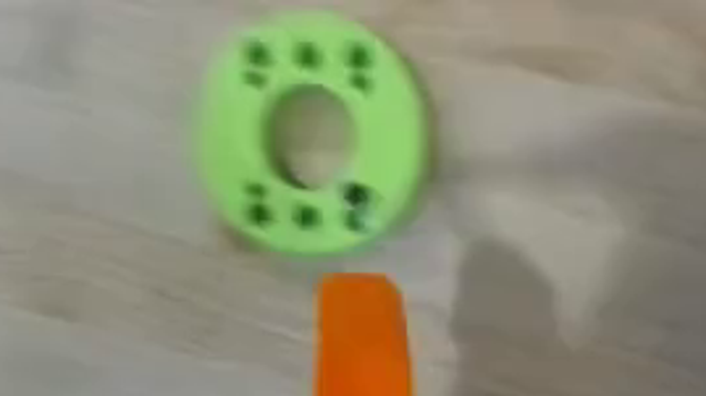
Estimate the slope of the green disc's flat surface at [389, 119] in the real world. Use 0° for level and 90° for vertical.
1°.

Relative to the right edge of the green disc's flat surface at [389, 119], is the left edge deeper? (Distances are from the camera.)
Yes.

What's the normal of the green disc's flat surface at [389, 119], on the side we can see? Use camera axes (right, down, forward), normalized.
[-0.19, -0.02, -0.98]

